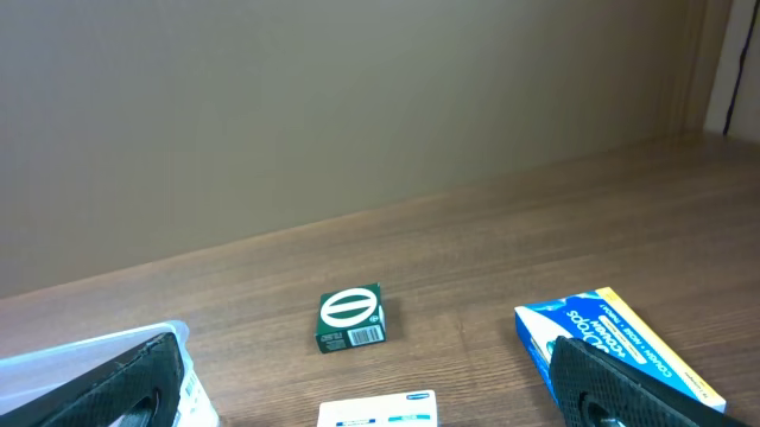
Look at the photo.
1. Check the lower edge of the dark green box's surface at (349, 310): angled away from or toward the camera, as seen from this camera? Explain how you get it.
Normal (right, down, forward): (-0.21, -0.86, -0.47)
Result: toward
